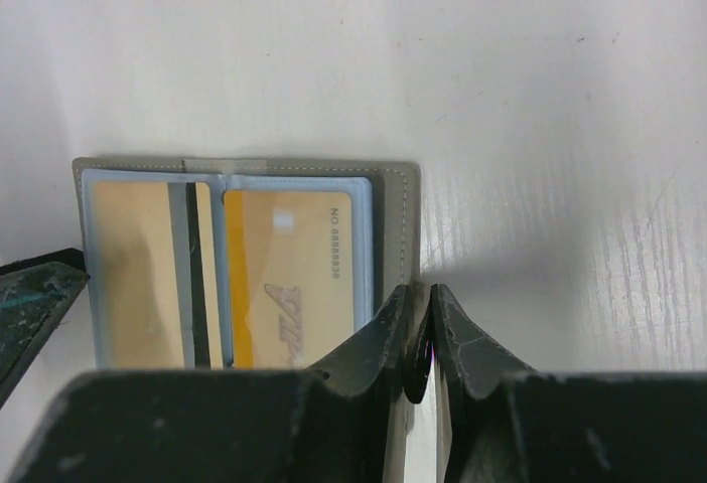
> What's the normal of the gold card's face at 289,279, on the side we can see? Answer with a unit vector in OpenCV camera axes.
(-0.43, 0.15, -0.89)
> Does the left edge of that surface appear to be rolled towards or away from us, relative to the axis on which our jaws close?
away from us
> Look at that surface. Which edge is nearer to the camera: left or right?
the right edge
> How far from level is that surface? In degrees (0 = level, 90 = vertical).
3 degrees
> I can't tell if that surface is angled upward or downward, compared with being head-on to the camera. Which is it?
downward
